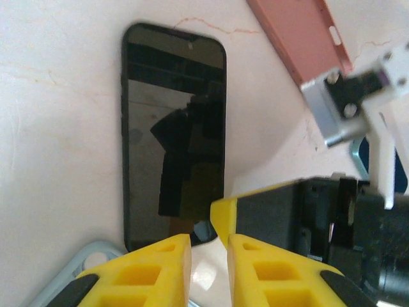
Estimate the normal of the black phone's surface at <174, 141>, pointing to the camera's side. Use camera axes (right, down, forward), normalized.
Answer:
x=0.49, y=0.06, z=-0.87
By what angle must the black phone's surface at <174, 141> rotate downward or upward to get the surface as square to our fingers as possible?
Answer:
turn it downward by 21 degrees
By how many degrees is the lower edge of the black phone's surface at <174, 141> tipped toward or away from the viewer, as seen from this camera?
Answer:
away from the viewer by 1 degree
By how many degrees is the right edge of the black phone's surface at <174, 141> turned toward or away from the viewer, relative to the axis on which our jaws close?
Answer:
away from the viewer by 30 degrees
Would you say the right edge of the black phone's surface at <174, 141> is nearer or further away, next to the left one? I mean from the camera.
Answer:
further away
